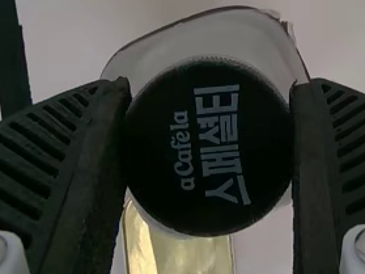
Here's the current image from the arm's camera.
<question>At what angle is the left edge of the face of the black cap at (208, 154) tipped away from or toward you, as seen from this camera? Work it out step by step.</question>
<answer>Normal (right, down, forward): (-0.11, 0.36, -0.93)
Result: Away from me by 4°.</answer>
